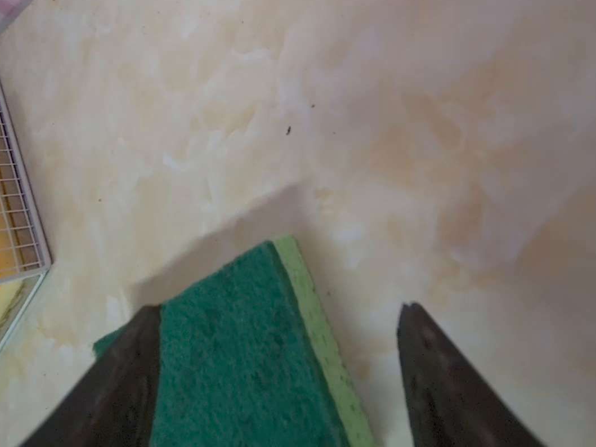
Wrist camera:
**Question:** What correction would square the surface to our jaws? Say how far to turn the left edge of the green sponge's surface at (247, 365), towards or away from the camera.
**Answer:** Turn it towards the camera by 35°.

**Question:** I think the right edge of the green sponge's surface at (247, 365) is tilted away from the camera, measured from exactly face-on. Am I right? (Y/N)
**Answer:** N

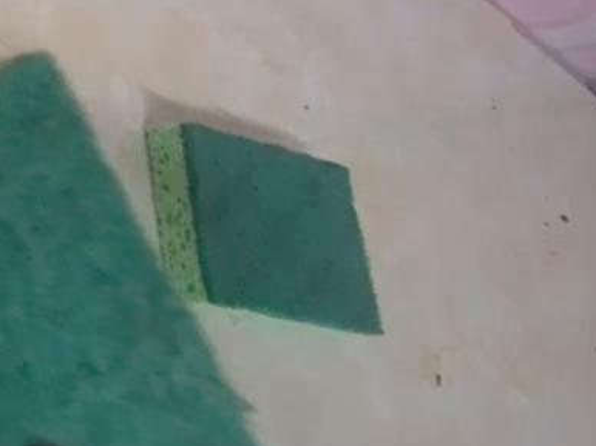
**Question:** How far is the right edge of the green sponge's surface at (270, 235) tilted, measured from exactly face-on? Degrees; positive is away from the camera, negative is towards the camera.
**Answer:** 60

